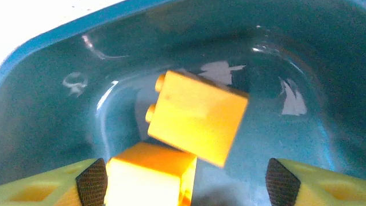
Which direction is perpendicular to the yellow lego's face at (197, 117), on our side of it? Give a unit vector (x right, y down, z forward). (-0.29, 0.12, -0.95)
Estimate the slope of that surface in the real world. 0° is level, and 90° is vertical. 2 degrees
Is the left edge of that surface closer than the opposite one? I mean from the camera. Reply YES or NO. NO
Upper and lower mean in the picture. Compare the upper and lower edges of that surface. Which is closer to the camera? upper
